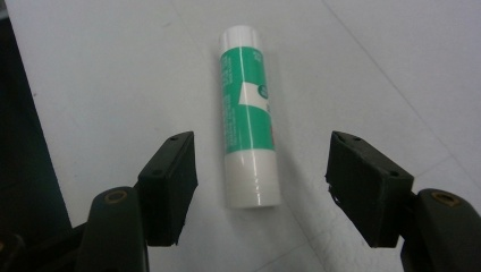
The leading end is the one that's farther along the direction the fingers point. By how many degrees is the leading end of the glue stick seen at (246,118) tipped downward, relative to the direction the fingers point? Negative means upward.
-55
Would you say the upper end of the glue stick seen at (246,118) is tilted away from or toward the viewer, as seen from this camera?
away from the viewer
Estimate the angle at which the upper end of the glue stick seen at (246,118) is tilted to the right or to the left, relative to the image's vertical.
4 degrees to the left
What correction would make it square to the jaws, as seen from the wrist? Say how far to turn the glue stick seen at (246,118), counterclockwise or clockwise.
turn it 5 degrees clockwise
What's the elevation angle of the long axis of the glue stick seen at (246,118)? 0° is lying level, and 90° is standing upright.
0 degrees
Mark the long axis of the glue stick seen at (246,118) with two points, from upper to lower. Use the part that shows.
(239,26) and (252,207)
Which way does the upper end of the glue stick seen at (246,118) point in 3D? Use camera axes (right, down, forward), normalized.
[-0.06, -0.95, 0.29]
